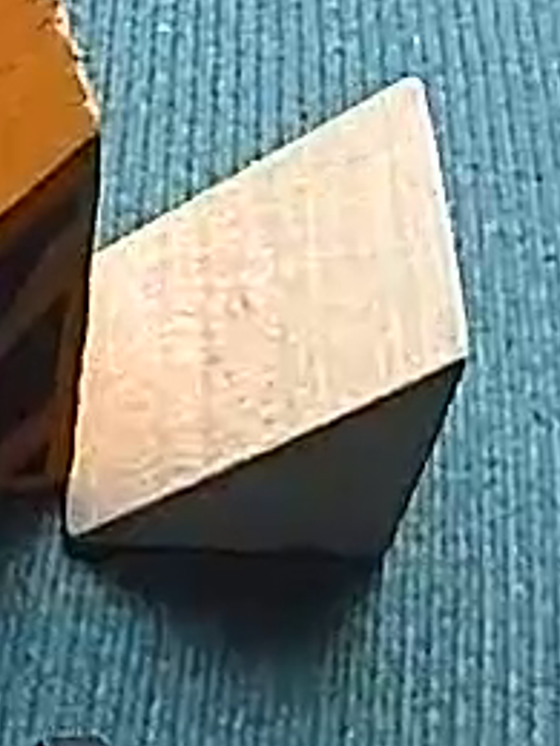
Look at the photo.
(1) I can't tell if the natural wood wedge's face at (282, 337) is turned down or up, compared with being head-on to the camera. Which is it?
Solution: up
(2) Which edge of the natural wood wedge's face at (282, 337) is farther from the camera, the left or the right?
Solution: the left edge
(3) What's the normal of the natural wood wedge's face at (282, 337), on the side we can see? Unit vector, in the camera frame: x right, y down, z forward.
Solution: (-0.57, -0.46, -0.69)
